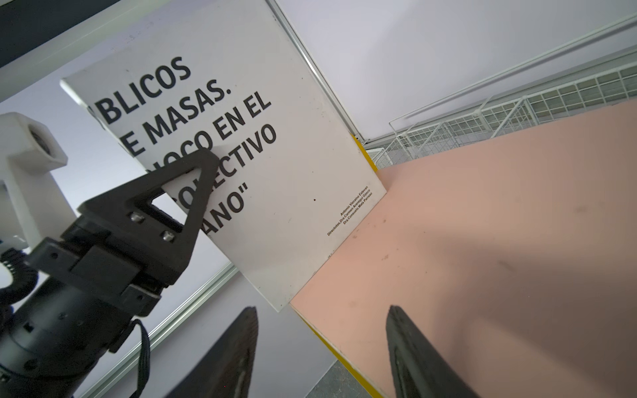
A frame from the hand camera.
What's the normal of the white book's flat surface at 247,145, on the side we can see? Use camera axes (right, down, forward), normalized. (0.36, 0.04, -0.93)
